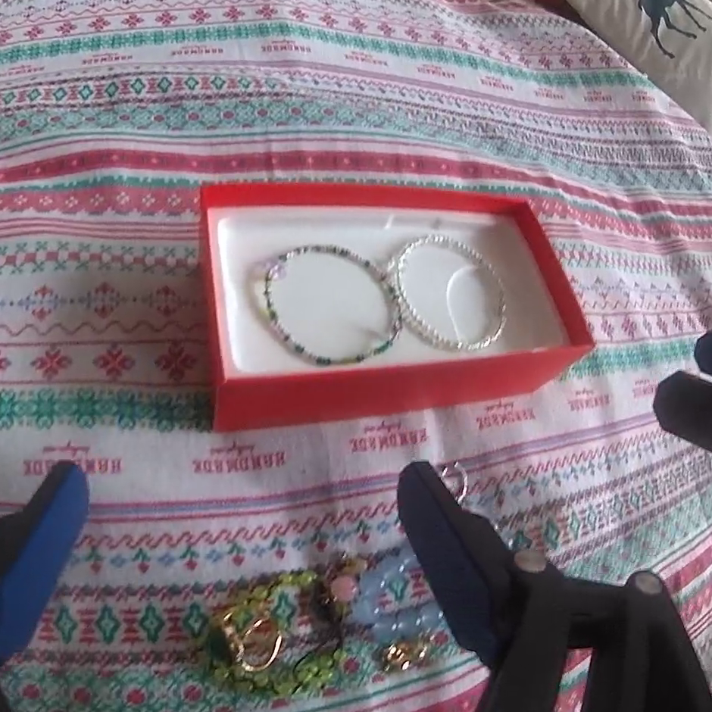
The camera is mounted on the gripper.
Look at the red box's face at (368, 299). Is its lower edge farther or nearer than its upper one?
Nearer
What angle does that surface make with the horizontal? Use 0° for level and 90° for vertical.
1 deg
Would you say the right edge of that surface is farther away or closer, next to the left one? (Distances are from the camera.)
Farther away
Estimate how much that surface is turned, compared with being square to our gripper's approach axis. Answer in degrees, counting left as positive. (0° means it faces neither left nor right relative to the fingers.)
-7
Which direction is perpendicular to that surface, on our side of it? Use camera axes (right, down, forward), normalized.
(0.33, -0.40, -0.86)
